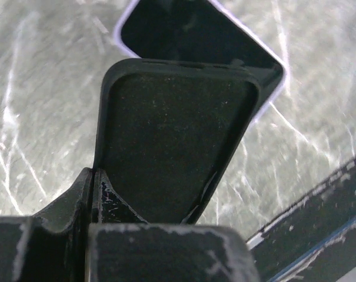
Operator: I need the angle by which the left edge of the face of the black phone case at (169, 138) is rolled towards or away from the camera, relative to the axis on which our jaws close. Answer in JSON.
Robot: {"direction": "towards", "degrees": 3}
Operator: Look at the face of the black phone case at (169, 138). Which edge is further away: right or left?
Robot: right
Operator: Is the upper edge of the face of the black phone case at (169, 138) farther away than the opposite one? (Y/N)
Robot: N
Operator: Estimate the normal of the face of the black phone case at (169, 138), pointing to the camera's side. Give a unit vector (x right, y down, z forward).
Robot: [0.25, 0.63, -0.74]
